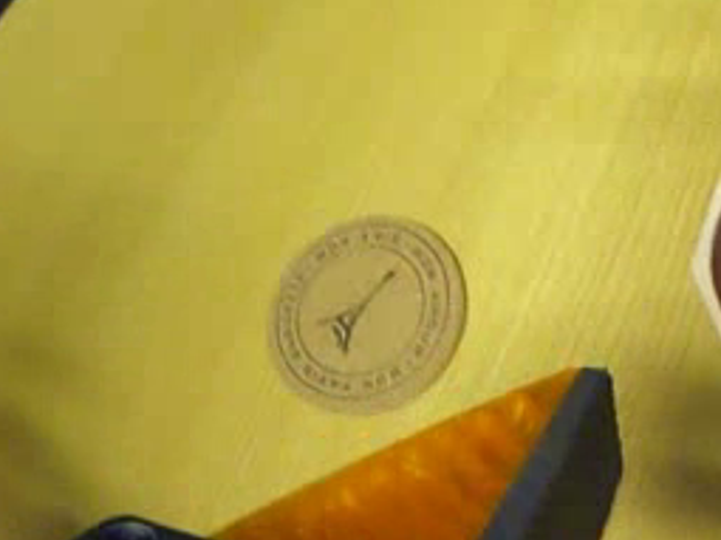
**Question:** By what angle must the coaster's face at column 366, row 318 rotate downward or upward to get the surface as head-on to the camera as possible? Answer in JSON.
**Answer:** {"turn": "down", "degrees": 21}

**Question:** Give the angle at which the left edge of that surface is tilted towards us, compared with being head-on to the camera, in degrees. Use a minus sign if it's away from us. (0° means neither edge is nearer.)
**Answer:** -35

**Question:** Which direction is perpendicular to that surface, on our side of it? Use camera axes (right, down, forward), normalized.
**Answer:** [-0.54, -0.36, -0.76]

